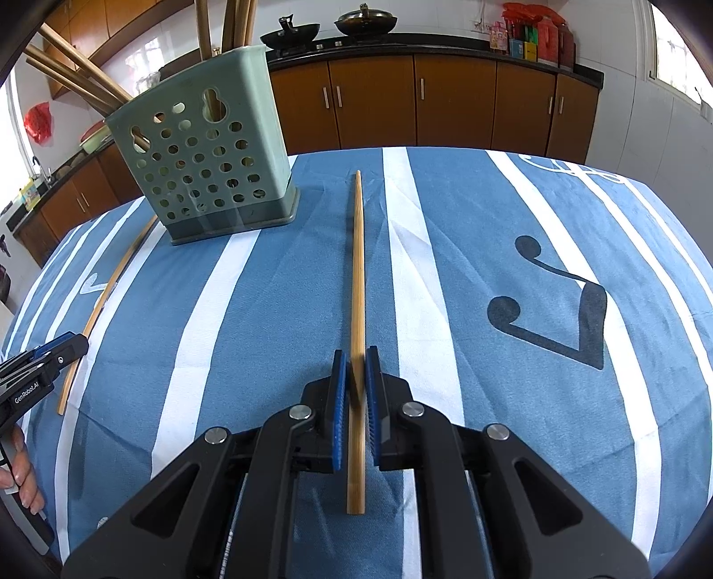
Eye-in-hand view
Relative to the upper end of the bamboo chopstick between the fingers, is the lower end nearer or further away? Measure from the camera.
nearer

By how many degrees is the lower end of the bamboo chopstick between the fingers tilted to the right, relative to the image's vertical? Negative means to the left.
-1

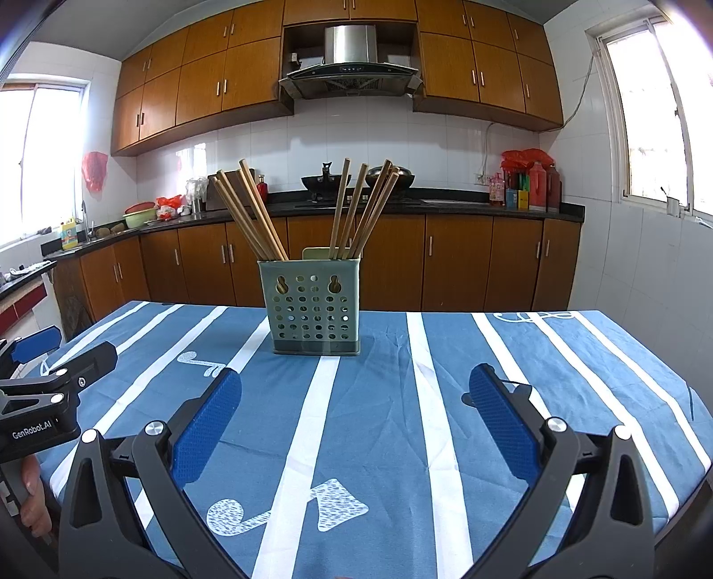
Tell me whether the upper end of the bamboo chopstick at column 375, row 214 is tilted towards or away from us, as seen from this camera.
towards

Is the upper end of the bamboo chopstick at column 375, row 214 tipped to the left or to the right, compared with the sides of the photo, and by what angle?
right by 26°

